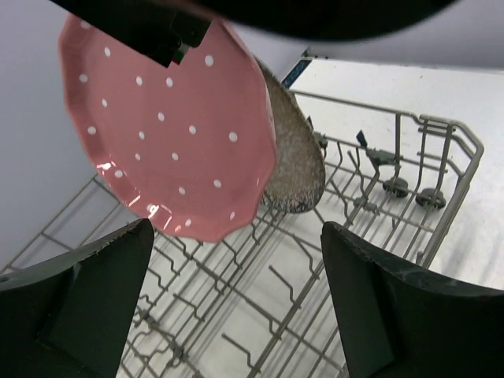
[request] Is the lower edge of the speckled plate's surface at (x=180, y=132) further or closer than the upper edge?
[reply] further
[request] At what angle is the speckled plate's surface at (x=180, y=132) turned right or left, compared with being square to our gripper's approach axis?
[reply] 29 degrees left
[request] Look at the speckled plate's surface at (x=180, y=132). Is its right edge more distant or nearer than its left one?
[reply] nearer
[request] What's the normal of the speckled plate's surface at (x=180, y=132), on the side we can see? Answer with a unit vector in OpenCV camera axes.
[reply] x=-0.45, y=0.48, z=-0.75
